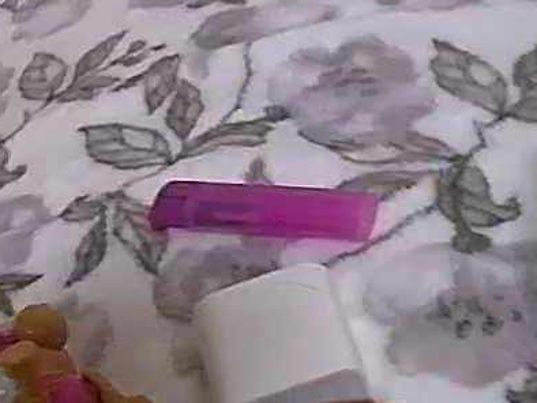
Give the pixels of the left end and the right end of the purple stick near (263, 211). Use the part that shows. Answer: (149, 203) and (376, 222)
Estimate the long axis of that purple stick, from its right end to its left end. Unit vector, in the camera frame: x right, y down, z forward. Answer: [-0.93, -0.09, 0.37]
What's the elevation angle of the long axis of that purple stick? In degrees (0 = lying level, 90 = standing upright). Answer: 2 deg.
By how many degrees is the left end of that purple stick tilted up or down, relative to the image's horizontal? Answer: Up by 5 deg.
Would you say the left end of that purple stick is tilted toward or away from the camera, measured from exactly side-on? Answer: Away from the camera.
